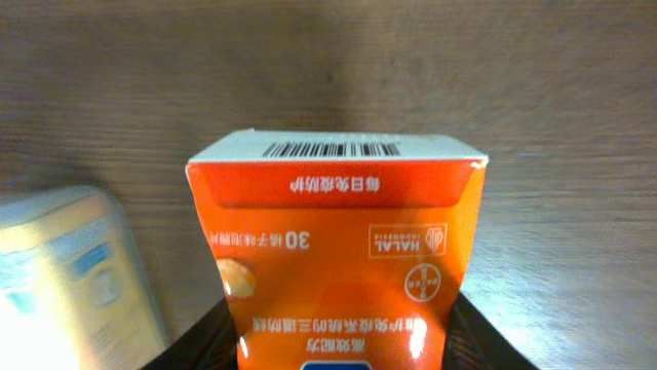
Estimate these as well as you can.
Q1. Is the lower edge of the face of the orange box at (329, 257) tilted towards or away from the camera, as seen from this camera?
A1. away

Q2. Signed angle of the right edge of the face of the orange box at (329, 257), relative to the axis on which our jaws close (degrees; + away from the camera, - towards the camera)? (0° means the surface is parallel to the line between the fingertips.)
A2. -1

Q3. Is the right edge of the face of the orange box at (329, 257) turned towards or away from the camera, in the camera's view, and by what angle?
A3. towards by 1 degree

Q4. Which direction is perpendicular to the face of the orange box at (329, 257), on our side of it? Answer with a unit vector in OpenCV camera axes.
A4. [-0.02, 0.20, -0.98]

